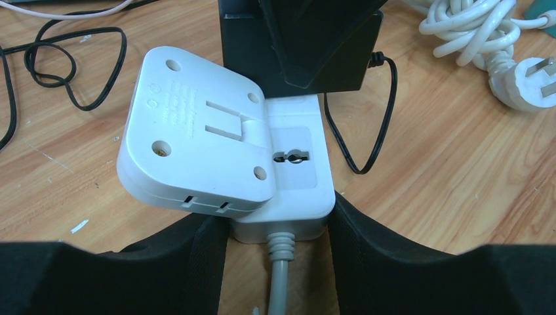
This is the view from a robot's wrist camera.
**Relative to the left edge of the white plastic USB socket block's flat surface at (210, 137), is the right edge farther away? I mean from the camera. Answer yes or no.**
yes

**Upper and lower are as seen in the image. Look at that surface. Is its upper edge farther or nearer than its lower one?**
farther

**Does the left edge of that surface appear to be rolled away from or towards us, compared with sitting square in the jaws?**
towards us

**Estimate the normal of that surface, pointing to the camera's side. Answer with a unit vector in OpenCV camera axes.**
[0.58, -0.50, -0.64]

